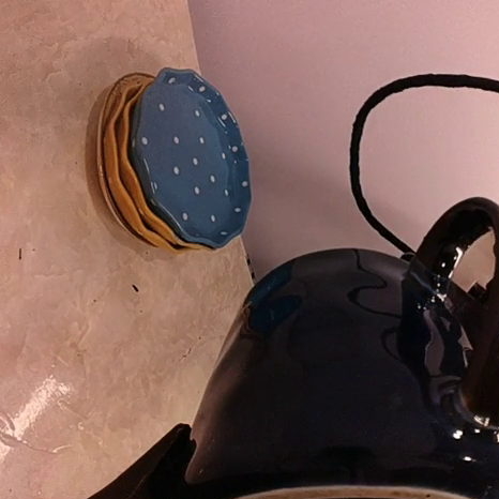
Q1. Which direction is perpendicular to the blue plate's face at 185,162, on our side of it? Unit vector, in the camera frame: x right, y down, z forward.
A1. [0.85, -0.18, -0.50]

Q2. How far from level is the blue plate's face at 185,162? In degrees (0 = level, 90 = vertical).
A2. 8 degrees

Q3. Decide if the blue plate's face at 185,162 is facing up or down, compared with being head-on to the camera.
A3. Up

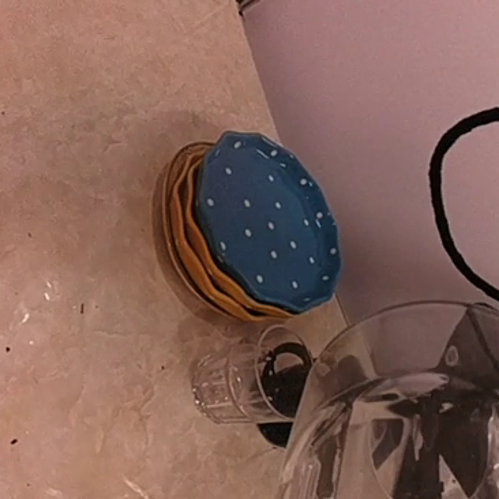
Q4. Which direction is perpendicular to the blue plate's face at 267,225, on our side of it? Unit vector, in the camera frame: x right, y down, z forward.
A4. [0.65, -0.40, -0.64]

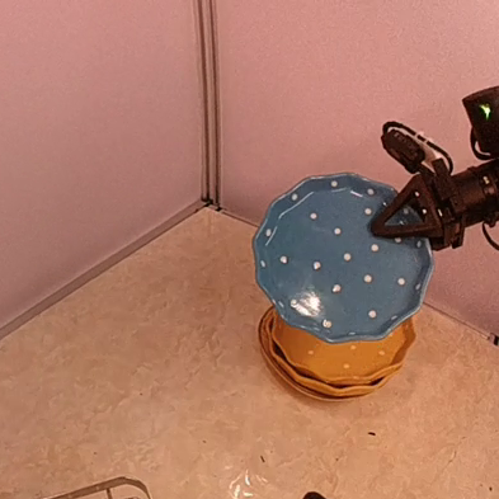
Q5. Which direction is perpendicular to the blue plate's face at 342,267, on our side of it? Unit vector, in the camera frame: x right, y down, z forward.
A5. [-0.16, -0.44, -0.89]

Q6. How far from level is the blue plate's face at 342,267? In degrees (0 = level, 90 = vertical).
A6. 32 degrees

